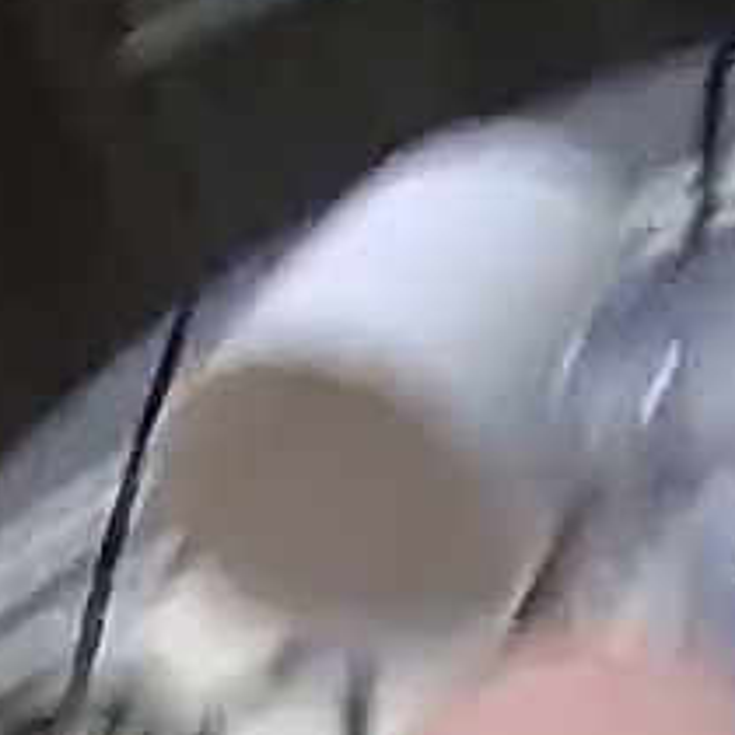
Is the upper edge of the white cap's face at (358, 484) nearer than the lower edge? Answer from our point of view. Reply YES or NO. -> YES
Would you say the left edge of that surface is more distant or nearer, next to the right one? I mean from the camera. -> More distant.
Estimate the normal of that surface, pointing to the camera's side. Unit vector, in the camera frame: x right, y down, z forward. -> x=-0.47, y=0.58, z=-0.67
